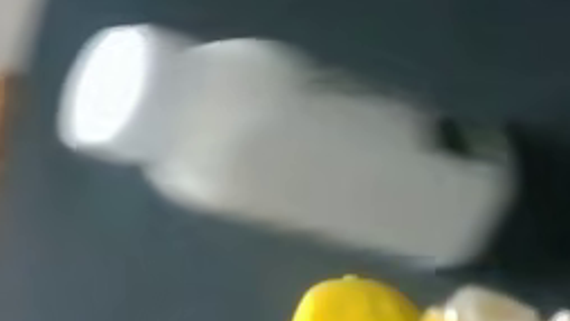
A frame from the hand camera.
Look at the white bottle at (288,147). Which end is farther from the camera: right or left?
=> right
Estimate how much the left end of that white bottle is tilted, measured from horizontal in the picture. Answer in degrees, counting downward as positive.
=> -18
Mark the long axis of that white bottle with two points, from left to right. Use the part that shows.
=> (68,77) and (505,217)
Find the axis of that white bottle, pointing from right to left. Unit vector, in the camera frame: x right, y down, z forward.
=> (-0.79, -0.25, -0.56)
